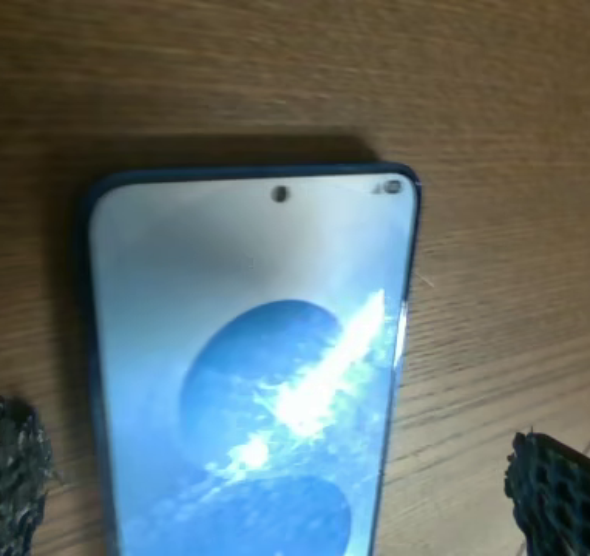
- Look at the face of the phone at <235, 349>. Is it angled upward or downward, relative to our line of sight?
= downward
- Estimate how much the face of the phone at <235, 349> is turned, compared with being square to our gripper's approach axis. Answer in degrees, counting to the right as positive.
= 29
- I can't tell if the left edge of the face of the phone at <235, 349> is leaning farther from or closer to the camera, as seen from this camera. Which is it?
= closer to the camera
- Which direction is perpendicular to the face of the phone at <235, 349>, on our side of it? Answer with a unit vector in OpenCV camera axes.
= [0.49, 0.30, -0.82]
